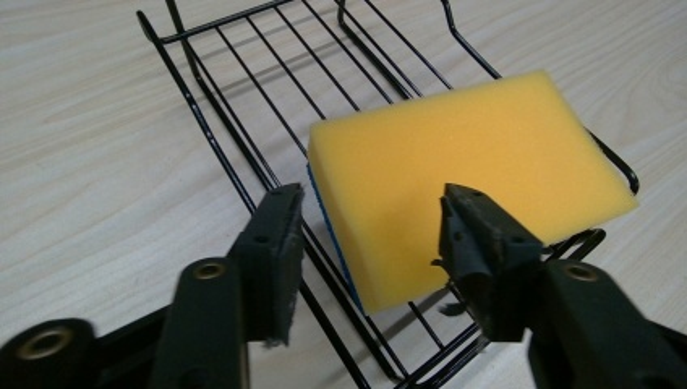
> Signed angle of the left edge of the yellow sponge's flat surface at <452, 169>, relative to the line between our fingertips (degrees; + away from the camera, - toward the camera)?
-7
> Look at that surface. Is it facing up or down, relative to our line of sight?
Up
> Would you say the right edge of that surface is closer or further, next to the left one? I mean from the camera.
Further
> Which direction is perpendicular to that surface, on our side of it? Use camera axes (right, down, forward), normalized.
[0.12, -0.34, -0.93]
